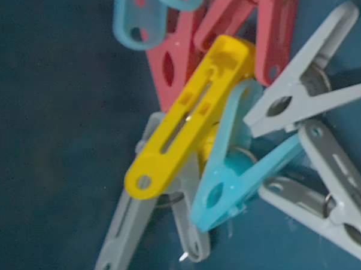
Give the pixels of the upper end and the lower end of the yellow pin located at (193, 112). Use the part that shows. (242, 38) and (137, 198)
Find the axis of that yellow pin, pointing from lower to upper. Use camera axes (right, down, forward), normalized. (0.39, -0.77, -0.51)
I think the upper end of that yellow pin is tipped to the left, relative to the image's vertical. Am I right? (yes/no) no
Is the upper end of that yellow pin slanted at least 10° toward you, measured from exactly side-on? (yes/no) yes
